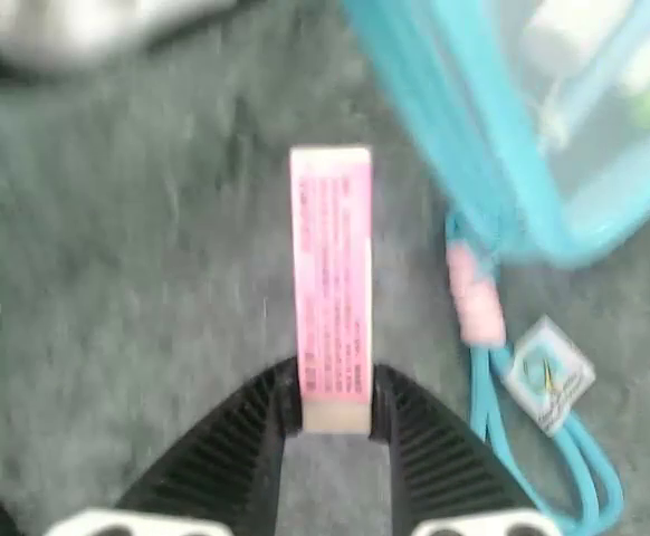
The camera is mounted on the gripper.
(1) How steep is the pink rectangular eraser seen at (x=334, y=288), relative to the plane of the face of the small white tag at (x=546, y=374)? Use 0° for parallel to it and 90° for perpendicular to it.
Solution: 12 degrees
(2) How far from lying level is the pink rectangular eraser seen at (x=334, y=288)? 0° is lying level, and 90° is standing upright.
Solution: 12 degrees
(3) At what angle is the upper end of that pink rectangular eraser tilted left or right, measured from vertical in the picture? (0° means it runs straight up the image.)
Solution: 1 degree left
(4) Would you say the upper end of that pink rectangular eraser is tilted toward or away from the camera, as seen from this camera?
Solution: toward
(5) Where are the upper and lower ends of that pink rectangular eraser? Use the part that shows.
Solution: (x=332, y=146) and (x=336, y=434)
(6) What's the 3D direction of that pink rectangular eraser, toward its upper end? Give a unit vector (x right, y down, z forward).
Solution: x=-0.02, y=-0.91, z=-0.41
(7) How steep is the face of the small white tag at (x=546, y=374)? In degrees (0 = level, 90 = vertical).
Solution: 1 degree
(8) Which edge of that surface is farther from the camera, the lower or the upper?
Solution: lower
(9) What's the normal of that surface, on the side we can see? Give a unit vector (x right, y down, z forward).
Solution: x=-0.01, y=0.21, z=-0.98
